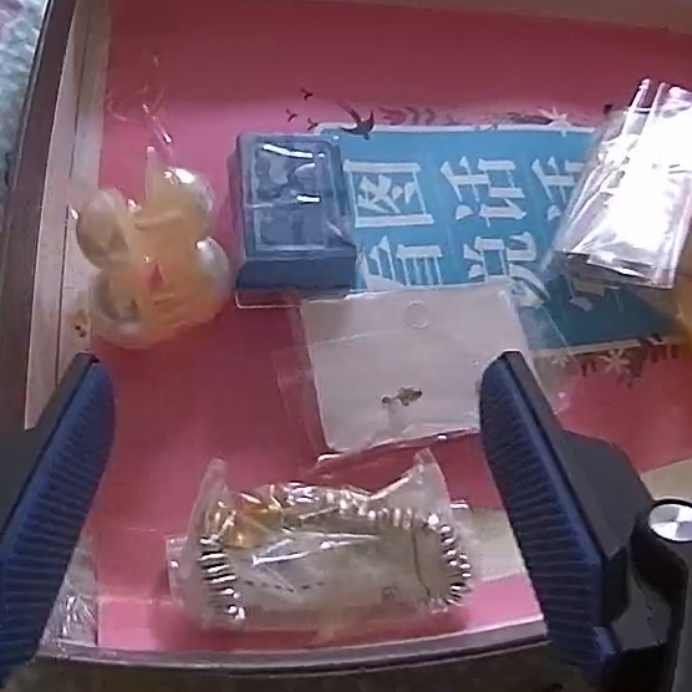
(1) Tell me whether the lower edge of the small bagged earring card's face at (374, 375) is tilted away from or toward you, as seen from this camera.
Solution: toward
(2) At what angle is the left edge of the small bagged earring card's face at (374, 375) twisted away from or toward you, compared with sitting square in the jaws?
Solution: toward by 12 degrees
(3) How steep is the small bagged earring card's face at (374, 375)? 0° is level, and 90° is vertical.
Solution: 8 degrees
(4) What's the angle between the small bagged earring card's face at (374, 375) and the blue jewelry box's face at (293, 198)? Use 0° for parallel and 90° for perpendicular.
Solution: 12 degrees
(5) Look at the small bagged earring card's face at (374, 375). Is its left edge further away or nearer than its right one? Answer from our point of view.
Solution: nearer
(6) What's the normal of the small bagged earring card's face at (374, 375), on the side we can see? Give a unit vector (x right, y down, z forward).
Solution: (0.29, -0.29, -0.91)
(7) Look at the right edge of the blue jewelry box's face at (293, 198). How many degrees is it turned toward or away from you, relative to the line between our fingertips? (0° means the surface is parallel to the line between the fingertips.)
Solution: away by 4 degrees
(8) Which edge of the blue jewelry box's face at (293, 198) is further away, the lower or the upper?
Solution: upper
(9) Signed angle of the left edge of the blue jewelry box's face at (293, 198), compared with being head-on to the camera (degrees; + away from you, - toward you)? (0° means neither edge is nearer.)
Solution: -6
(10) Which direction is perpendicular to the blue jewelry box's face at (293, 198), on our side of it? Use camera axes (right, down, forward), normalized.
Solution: (0.14, -0.45, -0.88)
